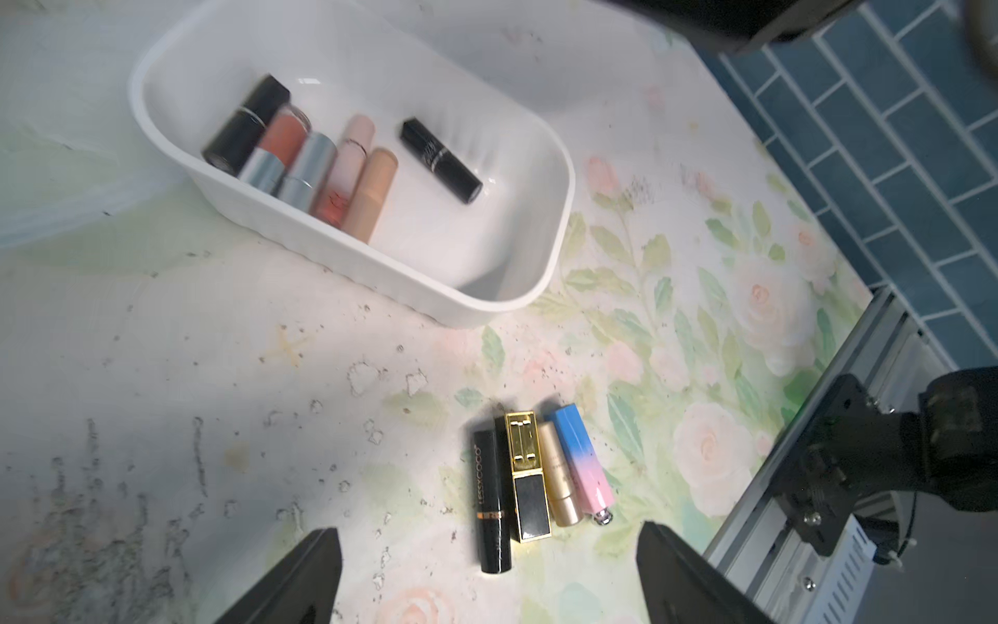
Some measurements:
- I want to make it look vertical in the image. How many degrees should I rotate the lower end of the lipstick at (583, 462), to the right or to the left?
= turn it 19° to the left
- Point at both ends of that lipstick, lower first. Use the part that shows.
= (604, 525) and (564, 407)
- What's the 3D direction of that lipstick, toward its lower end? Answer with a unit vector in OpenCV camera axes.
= x=0.33, y=0.92, z=-0.20
